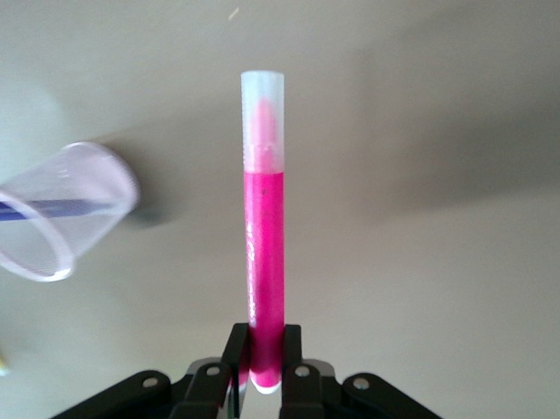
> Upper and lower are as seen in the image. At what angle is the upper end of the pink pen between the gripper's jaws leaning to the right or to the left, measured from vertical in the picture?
left by 1°
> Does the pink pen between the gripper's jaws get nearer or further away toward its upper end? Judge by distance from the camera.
nearer
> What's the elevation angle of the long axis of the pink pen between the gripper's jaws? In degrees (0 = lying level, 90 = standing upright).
23°
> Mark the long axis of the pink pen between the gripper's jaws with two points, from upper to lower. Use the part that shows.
(262, 71) and (266, 393)
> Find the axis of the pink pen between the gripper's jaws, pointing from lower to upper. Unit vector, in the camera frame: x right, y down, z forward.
[0.00, -0.98, -0.19]
